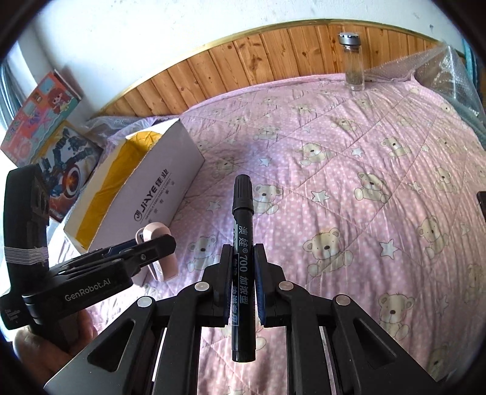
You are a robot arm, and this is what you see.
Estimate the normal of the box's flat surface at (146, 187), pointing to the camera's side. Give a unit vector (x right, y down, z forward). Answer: (0.89, 0.08, -0.44)
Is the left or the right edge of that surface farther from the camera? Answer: Right.
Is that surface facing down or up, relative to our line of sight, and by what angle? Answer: Down by 3 deg.
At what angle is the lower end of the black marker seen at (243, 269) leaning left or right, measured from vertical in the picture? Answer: 0 deg.
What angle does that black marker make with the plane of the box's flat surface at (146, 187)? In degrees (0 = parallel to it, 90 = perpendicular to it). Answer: 20 deg.
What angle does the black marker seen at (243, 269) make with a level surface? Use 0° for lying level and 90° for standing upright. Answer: 1 deg.
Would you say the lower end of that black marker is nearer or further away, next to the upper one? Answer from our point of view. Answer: Nearer.
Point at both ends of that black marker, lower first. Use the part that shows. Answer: (243, 362) and (243, 174)
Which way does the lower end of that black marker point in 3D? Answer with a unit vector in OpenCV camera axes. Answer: (0.00, 0.77, -0.63)
